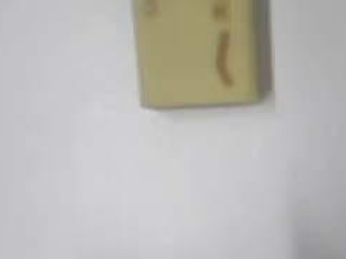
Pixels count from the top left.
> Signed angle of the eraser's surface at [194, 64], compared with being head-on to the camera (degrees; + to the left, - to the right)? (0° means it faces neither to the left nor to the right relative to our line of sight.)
10
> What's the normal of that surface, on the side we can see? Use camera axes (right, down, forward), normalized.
(-0.20, 0.07, -0.98)
